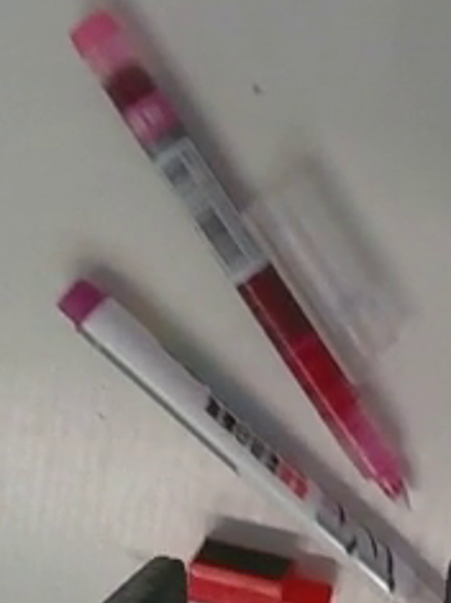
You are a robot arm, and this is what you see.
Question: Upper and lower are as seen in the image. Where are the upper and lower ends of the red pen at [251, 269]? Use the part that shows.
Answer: [85, 17] and [401, 497]

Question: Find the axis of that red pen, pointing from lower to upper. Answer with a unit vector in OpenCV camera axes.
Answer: [-0.56, -0.83, -0.07]

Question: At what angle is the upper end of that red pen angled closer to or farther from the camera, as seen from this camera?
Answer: 3° closer to the camera.

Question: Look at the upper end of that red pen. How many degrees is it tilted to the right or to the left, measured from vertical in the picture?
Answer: 33° to the left.

